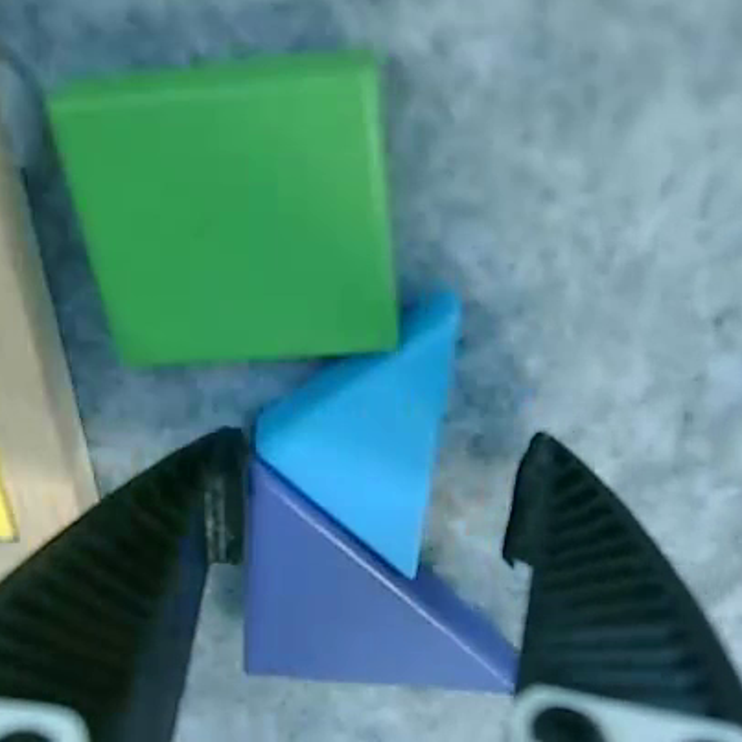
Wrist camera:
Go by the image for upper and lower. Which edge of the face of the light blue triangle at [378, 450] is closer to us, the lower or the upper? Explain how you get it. Normal (right, down, forward): x=0.10, y=0.59, z=-0.80
Result: the upper edge
